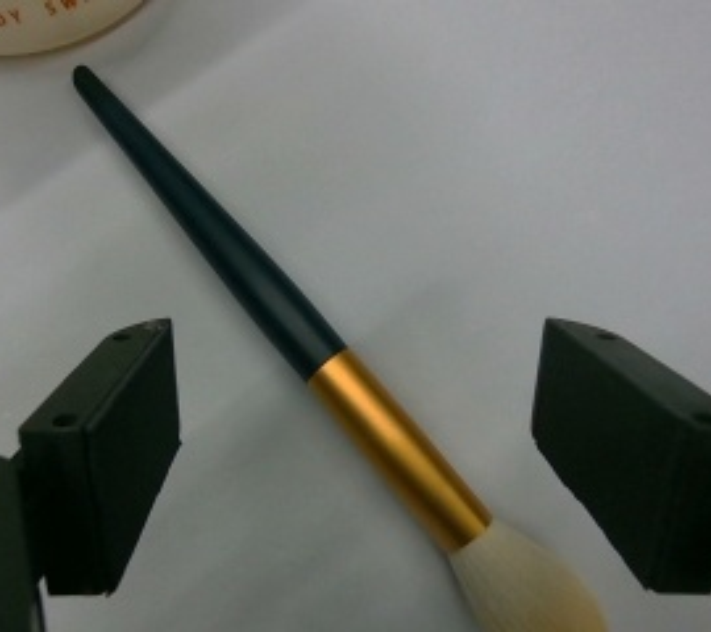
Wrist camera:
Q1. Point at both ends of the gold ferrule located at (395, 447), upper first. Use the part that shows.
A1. (324, 364) and (474, 539)

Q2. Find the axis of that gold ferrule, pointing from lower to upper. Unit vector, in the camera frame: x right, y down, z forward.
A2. (-0.66, -0.74, 0.15)

